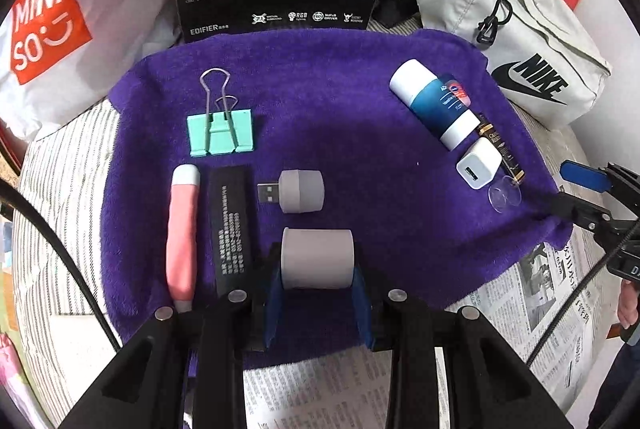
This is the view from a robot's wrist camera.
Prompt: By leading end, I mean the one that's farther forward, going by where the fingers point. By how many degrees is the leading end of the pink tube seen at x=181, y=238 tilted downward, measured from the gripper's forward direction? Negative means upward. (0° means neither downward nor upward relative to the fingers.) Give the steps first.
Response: Ends: upper x=187, y=165; lower x=183, y=312
Axis, lower to upper (right, down, forward): x=-0.11, y=-0.95, z=0.28
Fingers: x=-0.03, y=-0.37, z=0.93
Result: -52

